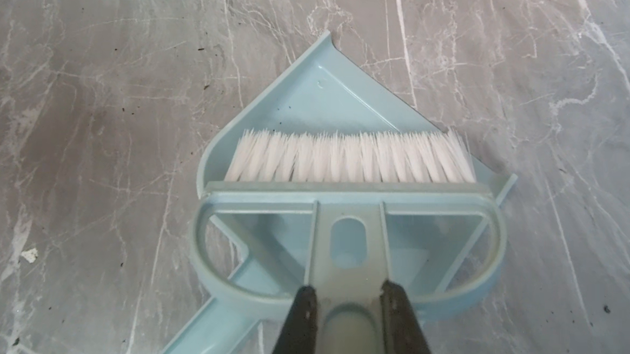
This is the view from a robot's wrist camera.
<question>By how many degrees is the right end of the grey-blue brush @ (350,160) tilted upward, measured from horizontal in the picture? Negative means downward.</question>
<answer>-1</answer>
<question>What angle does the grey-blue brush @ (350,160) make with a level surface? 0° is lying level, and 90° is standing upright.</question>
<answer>2 degrees</answer>
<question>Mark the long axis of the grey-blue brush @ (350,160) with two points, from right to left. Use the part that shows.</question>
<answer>(476,162) and (223,158)</answer>
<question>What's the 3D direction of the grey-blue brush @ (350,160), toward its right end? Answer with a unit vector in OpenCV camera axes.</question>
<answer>[1.00, 0.03, -0.09]</answer>
